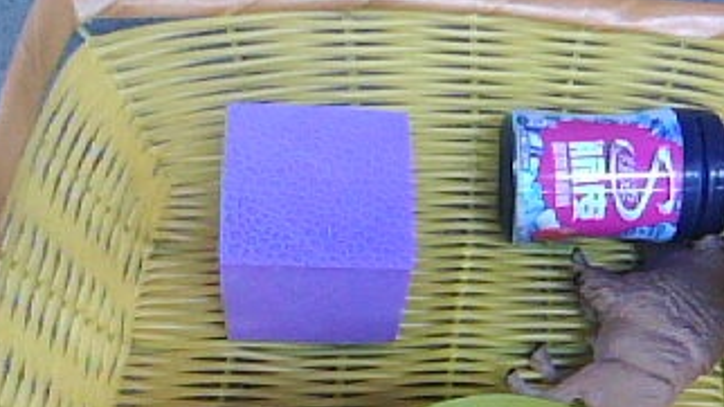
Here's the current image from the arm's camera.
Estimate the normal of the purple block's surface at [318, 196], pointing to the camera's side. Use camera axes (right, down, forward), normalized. [0.03, -0.53, -0.85]
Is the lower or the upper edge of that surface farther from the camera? upper
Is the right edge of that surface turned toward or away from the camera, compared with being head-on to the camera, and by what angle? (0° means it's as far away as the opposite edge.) 0 degrees
